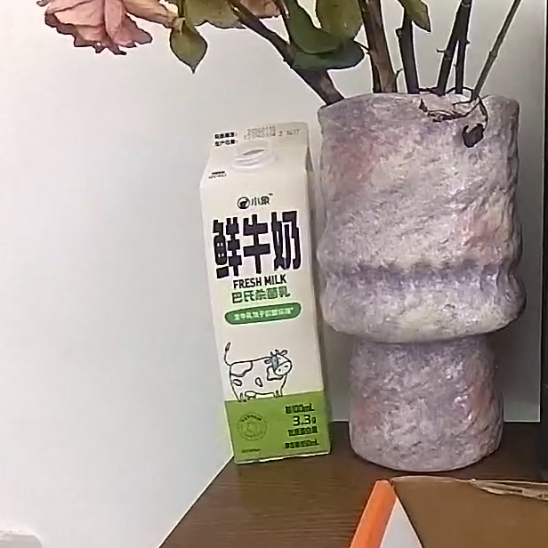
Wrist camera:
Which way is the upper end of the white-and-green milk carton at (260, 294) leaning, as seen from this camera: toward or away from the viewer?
toward the viewer
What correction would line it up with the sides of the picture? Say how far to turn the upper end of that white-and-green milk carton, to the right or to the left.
turn it to the right by 6 deg
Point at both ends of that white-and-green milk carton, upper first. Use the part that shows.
(249, 127) and (283, 461)
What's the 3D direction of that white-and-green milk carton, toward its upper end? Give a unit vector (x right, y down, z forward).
x=-0.11, y=-0.99, z=-0.13
